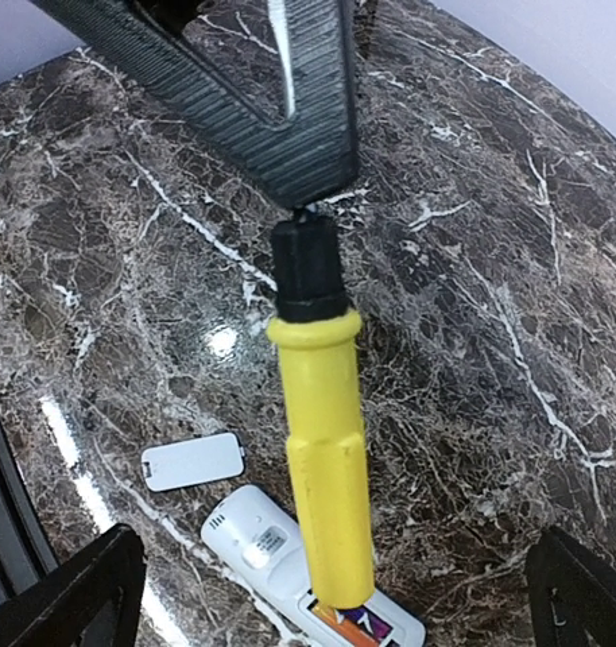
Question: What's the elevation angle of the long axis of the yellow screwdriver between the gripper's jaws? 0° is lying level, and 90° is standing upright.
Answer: 40 degrees

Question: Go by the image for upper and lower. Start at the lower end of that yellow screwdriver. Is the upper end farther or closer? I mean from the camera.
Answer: Closer

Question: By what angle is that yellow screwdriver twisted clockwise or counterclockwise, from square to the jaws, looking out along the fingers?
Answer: Counterclockwise by 4 degrees

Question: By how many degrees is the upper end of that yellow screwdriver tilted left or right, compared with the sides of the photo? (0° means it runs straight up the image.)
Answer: Left by 6 degrees

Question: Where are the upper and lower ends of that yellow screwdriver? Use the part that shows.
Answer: (303, 210) and (344, 609)

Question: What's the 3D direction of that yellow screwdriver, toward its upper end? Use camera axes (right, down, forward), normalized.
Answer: [-0.10, -0.97, -0.23]

